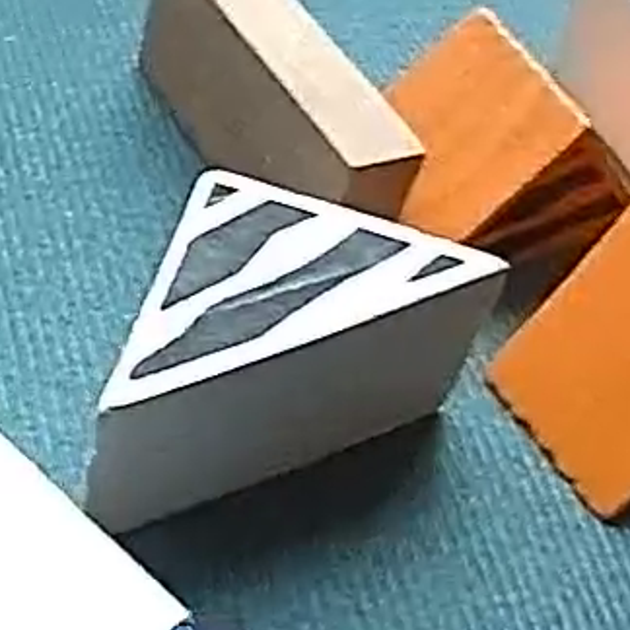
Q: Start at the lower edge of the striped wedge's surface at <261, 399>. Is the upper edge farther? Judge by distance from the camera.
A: no
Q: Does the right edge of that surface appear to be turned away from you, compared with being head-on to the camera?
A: yes
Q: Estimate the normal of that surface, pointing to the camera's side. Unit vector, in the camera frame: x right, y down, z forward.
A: x=0.54, y=0.67, z=-0.52
